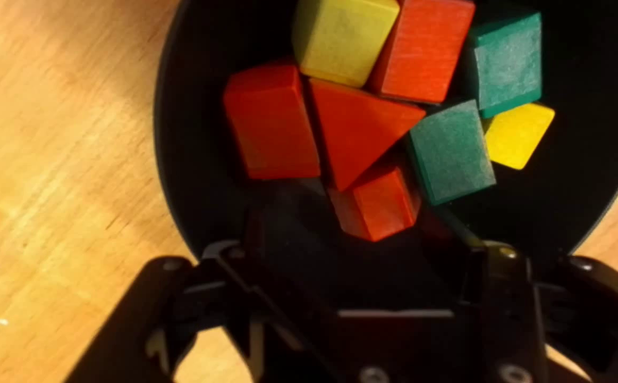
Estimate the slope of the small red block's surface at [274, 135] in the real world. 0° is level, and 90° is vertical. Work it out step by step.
Normal (right, down, forward): x=-0.10, y=0.54, z=-0.83
Up: x=0.15, y=0.37, z=-0.92
Result: 18 deg.
